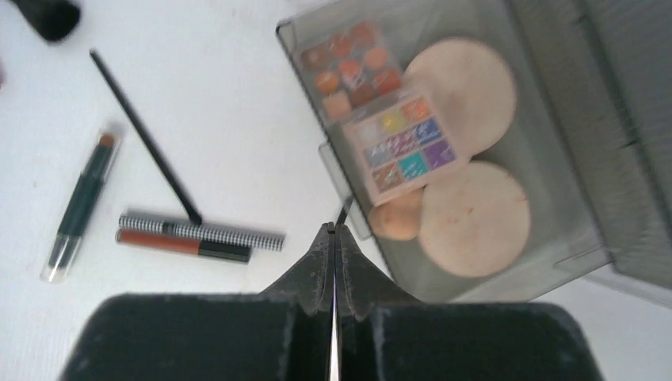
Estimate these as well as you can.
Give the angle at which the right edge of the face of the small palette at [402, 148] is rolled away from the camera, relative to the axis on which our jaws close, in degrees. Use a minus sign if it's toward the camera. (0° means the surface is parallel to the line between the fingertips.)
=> -18
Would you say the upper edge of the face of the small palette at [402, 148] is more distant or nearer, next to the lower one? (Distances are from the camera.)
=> More distant
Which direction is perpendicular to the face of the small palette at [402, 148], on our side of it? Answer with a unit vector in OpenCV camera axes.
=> [-0.31, -0.26, -0.91]
